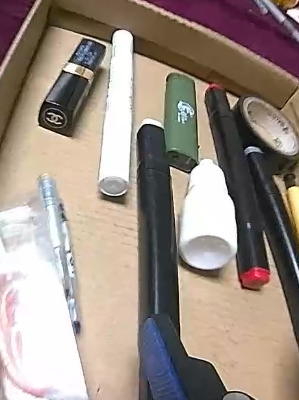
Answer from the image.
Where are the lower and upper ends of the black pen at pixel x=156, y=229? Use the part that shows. x=157, y=338 and x=150, y=120
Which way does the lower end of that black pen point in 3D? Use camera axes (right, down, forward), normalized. x=0.03, y=0.82, z=-0.57
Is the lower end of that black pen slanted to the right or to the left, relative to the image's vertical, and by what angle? To the right by 2°.
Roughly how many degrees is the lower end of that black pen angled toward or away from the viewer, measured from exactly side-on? Toward the viewer by 33°.
